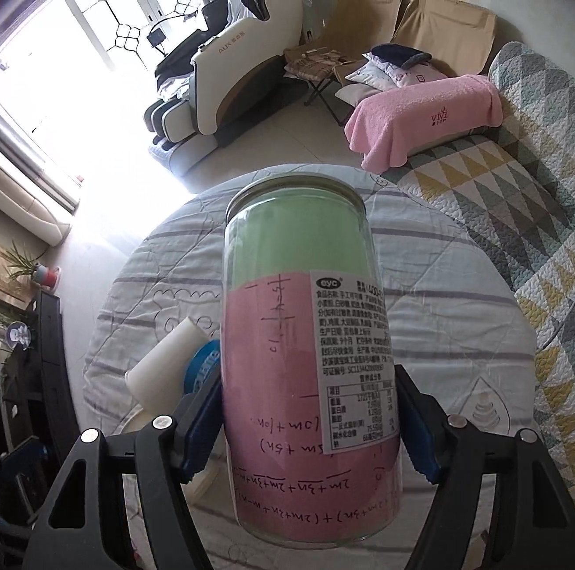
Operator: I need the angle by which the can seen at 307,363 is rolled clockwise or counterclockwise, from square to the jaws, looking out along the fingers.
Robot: 3 degrees counterclockwise.
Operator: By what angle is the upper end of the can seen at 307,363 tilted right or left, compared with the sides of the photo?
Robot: 3 degrees left.
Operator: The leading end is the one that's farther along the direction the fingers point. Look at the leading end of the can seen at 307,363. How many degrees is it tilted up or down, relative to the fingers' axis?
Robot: 59 degrees up.
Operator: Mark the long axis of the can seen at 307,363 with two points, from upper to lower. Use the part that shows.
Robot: 298,173 and 317,548
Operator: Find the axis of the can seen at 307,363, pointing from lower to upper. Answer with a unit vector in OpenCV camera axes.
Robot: [-0.03, -0.94, 0.34]
